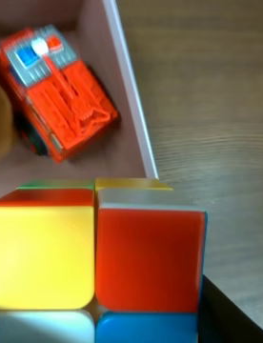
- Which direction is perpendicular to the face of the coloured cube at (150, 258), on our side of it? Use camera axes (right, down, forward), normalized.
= x=0.10, y=0.10, z=-0.99
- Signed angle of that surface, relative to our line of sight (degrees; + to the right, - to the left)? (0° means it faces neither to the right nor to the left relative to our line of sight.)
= 9
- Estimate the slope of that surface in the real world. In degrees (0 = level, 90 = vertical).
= 19°.
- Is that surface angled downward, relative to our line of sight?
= Yes.
